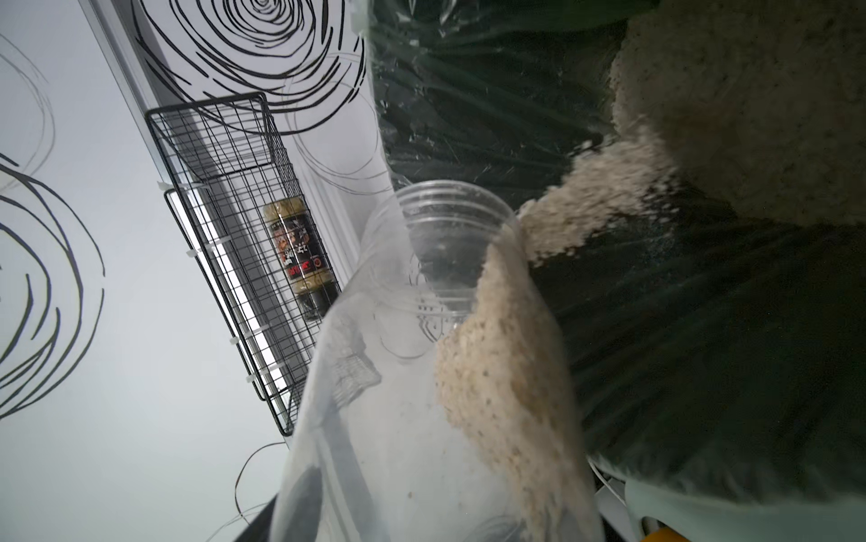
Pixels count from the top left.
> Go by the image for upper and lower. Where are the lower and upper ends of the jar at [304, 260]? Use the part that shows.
[324, 317] and [282, 199]
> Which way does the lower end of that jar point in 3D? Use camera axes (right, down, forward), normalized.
x=0.30, y=0.94, z=0.14
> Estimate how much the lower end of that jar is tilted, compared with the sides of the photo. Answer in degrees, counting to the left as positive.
-20
